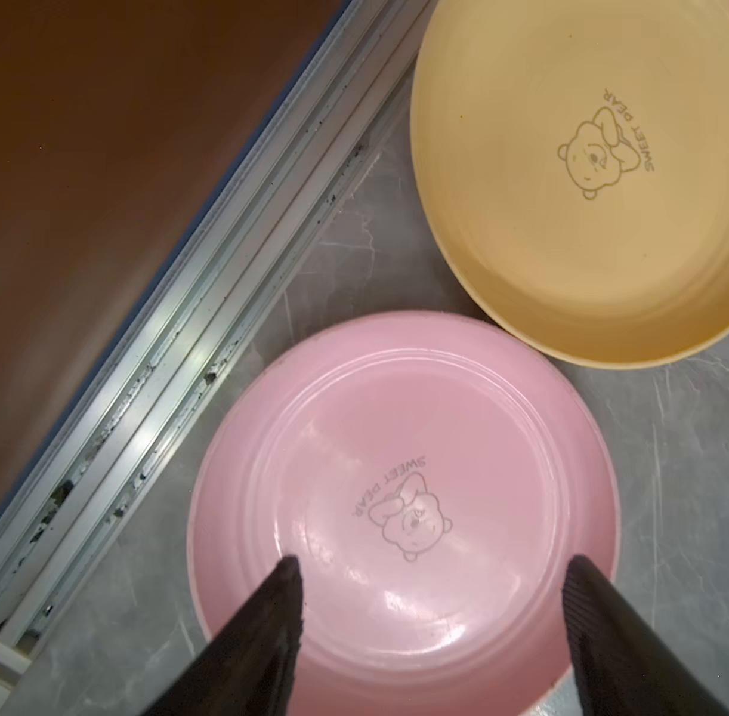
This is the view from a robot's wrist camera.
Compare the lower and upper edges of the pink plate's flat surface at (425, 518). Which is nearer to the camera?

Upper.

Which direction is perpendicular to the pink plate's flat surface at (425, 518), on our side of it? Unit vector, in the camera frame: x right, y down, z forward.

x=-0.07, y=0.09, z=-0.99

